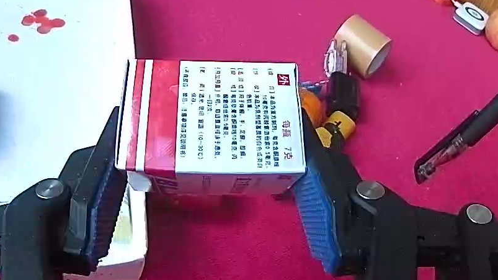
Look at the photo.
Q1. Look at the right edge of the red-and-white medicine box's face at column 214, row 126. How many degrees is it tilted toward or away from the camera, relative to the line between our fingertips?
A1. 3° away

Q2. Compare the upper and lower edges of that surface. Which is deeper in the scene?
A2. upper

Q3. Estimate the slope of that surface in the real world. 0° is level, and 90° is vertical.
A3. 22°

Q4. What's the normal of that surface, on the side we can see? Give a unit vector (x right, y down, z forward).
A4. [0.16, -0.30, -0.94]

